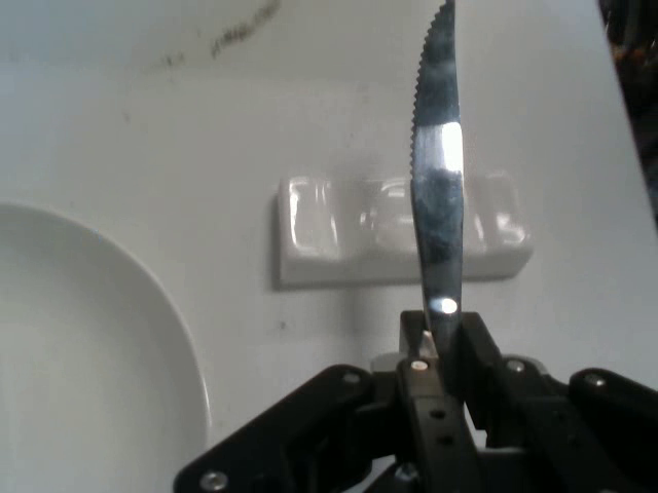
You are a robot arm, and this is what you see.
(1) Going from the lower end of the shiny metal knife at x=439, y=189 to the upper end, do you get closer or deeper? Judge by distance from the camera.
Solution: deeper
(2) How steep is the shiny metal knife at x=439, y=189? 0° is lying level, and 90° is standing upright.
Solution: 17°
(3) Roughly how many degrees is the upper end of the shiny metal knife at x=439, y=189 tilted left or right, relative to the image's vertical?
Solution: left by 1°
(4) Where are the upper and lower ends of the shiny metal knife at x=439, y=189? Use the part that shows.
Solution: x=436, y=1 and x=443, y=367
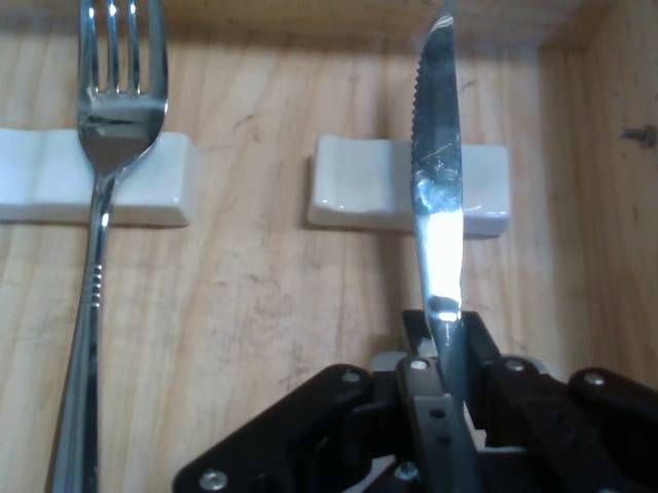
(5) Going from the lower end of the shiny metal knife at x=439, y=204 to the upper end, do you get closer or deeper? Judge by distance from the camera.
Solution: deeper
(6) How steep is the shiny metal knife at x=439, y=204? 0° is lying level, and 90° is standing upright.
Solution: 4°
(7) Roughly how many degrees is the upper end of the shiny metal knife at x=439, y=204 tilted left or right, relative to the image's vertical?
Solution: left by 2°
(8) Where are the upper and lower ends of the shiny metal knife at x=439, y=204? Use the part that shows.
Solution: x=433, y=2 and x=446, y=397
